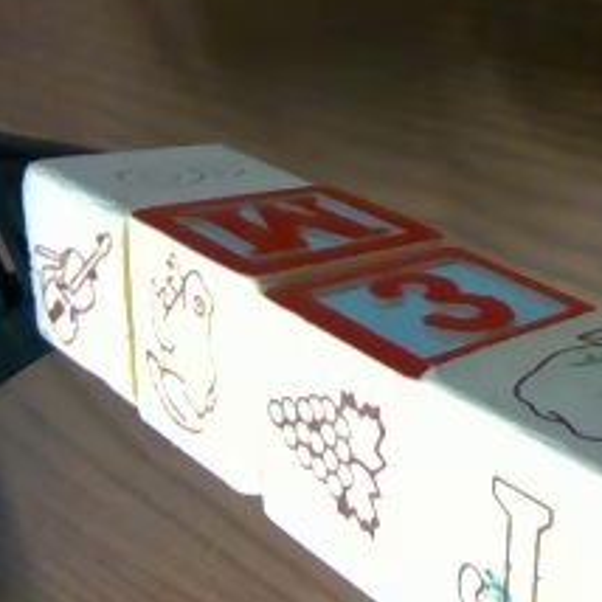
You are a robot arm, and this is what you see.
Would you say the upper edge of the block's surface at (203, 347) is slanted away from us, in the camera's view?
no
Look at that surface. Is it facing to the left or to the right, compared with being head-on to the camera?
left
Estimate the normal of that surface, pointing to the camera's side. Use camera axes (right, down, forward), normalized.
(-0.84, 0.13, -0.53)
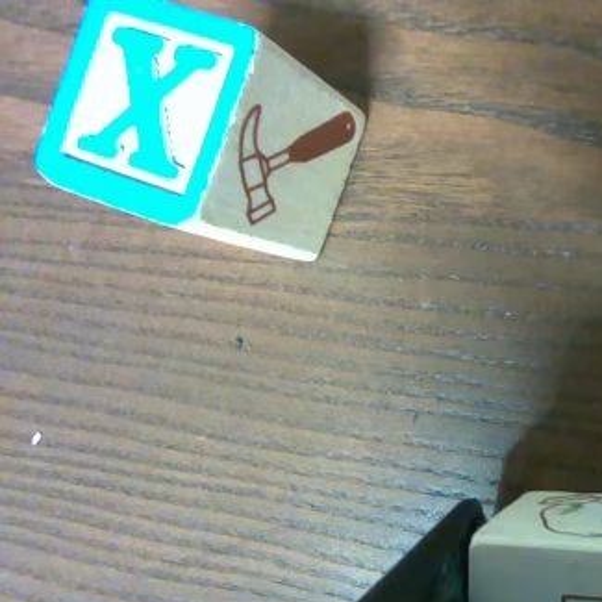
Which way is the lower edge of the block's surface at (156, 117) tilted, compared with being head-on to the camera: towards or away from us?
towards
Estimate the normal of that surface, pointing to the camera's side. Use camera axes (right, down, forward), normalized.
(-0.55, -0.09, -0.83)
